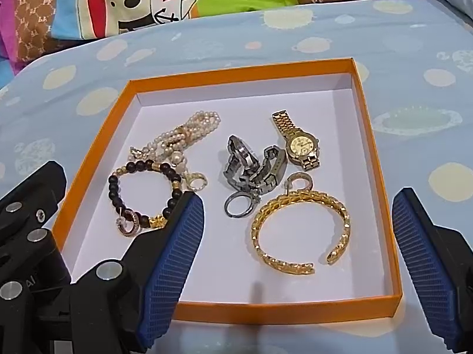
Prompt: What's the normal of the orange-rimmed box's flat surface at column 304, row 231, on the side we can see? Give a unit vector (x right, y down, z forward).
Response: (-0.21, -0.64, -0.74)

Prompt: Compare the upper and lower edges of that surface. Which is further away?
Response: upper

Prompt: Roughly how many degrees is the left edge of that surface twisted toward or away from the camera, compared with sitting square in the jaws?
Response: away by 6°

